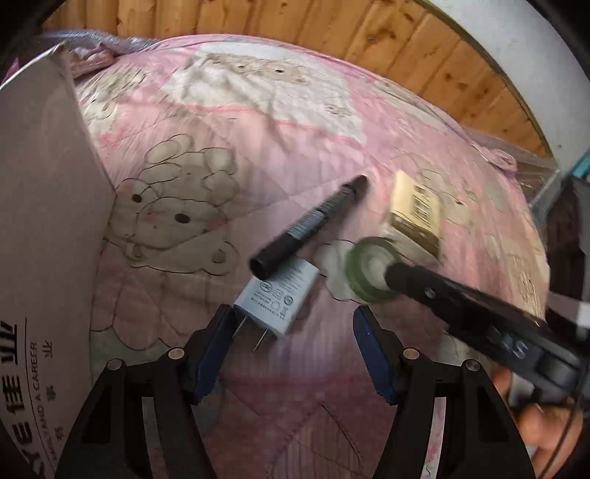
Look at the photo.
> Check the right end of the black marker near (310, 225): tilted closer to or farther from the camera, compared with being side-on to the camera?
farther
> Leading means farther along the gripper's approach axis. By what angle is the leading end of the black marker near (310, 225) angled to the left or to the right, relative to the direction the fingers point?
39° right
